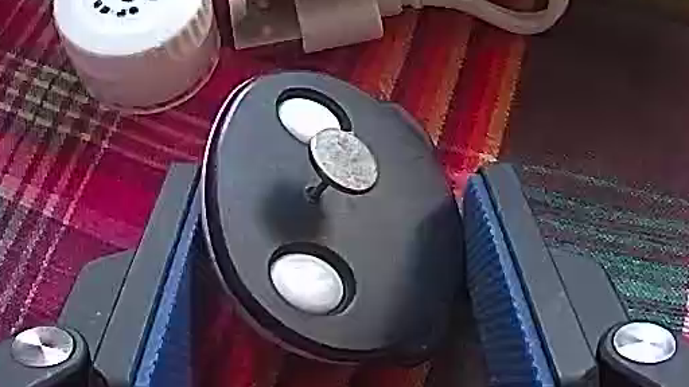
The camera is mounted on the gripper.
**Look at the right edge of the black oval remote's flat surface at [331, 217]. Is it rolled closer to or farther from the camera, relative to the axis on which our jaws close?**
farther

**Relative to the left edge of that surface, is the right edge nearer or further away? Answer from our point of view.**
further away

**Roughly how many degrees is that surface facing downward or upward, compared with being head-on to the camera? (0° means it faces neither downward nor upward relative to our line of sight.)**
up by 23 deg

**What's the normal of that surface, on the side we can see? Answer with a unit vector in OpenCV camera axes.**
[0.42, -0.39, -0.82]

